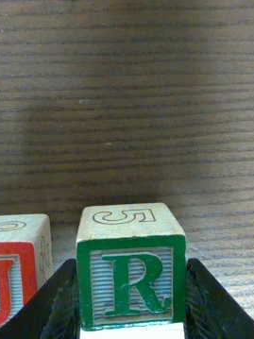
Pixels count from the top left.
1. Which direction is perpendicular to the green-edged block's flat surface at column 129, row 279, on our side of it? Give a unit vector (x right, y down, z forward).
[0.06, 0.06, -1.00]
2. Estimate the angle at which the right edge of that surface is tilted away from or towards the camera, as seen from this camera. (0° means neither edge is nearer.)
4° away.
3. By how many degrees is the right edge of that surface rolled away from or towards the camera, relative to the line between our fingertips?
3° away.
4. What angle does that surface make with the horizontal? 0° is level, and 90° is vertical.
4°.
